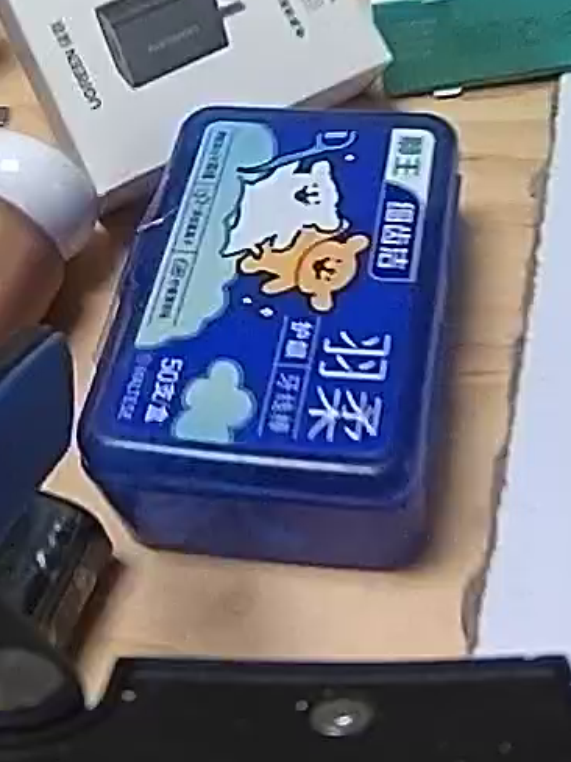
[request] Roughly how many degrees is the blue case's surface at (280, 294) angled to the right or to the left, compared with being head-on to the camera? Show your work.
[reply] Normal (right, down, forward): x=-0.11, y=-0.54, z=-0.83
Result: 8 degrees to the left
